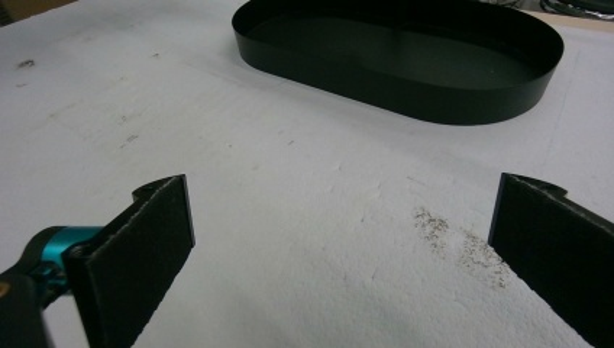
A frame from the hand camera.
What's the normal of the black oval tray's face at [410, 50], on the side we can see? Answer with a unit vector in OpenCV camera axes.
x=-0.10, y=-0.66, z=-0.74
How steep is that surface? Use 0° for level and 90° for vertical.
1 degree.
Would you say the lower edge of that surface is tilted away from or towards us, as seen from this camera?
Towards us.
